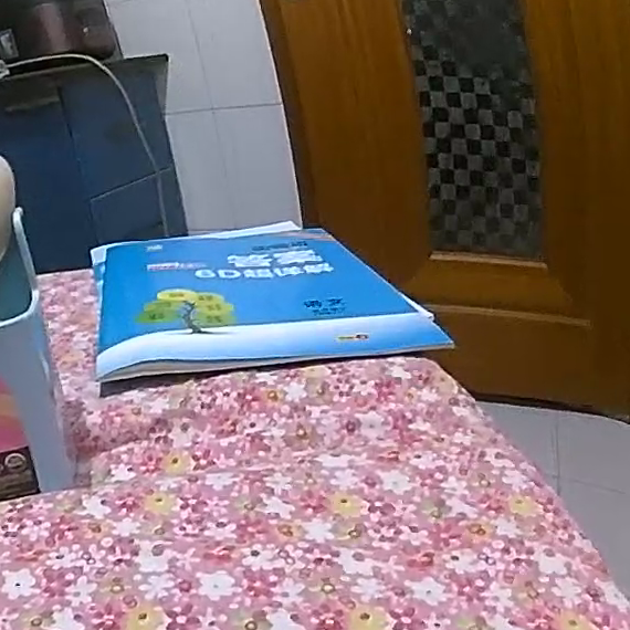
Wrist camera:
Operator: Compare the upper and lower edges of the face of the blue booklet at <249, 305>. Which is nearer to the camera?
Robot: lower
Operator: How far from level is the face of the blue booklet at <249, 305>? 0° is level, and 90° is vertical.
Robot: 4 degrees
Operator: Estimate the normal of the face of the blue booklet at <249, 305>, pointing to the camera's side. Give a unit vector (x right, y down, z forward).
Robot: (0.01, -0.95, -0.33)
